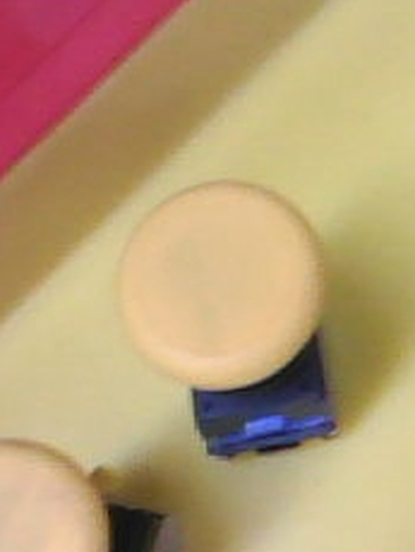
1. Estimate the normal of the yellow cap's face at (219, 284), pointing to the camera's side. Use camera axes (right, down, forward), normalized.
x=-0.15, y=-0.36, z=-0.92
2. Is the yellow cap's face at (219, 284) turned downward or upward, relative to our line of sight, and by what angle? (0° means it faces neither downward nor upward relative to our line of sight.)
Up by 21 deg
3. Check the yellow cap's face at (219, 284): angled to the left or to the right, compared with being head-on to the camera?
Left
